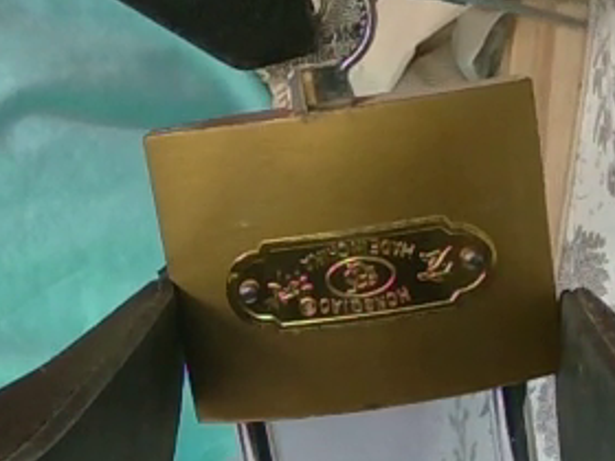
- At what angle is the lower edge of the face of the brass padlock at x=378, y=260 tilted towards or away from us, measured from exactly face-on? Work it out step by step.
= Normal (right, down, forward): (-0.05, 0.22, -0.97)
Result: away by 15 degrees
